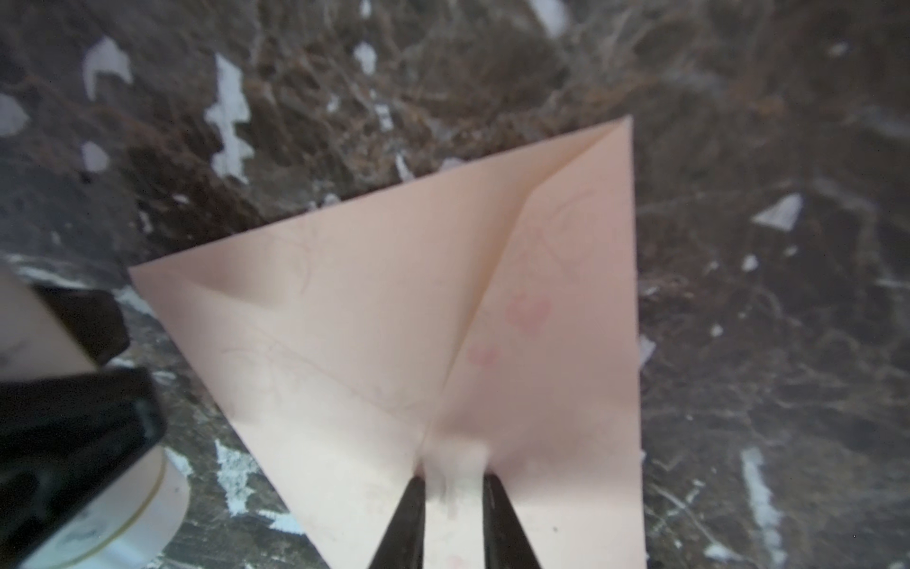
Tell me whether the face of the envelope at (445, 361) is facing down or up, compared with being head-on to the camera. Down.
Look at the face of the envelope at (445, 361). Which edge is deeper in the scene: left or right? The left edge.
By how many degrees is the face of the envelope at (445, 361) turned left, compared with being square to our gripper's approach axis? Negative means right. 7
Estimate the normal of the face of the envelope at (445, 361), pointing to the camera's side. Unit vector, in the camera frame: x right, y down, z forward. x=-0.10, y=0.42, z=-0.90
